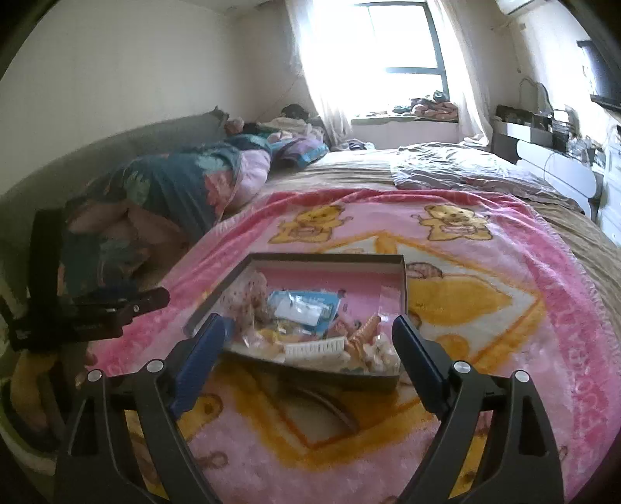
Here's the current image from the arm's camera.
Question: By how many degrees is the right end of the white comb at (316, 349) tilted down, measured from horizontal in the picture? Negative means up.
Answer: -8

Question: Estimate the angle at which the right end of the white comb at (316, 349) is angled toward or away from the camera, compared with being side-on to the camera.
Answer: 4 deg toward

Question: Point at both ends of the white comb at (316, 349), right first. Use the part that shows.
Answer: (347, 344) and (284, 353)

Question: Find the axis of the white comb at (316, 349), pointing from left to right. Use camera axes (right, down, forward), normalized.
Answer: (0.99, -0.17, -0.02)

